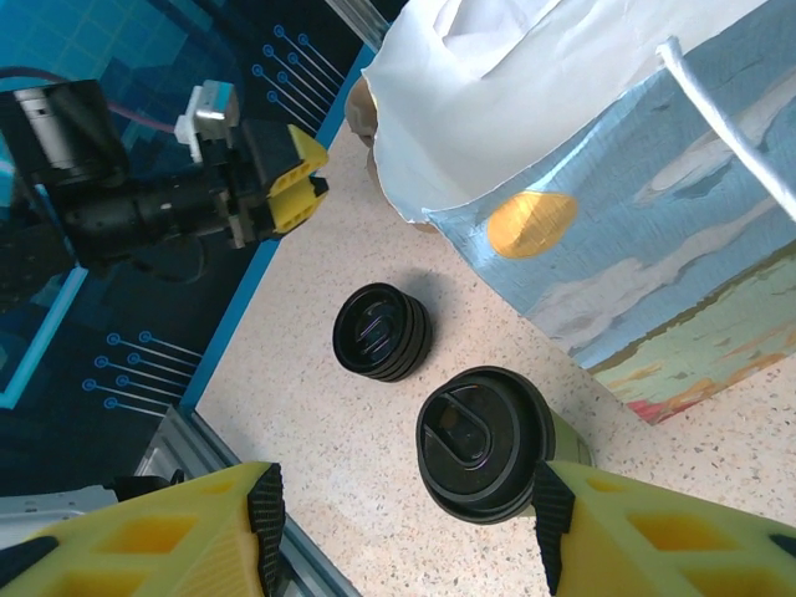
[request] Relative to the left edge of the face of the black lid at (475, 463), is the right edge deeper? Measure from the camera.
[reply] no
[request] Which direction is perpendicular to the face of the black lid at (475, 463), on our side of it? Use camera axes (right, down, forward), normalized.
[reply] (-0.68, -0.35, -0.64)
